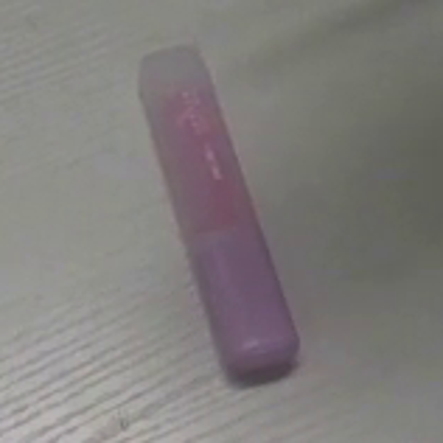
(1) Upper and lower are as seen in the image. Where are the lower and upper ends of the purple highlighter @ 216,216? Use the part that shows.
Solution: 267,378 and 163,49
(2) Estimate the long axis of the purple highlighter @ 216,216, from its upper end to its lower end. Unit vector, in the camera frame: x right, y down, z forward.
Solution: [0.28, 0.86, -0.43]
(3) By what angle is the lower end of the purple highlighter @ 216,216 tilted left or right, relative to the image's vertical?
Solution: right by 18 deg
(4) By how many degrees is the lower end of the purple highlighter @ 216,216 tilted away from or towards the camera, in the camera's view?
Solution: towards by 26 deg
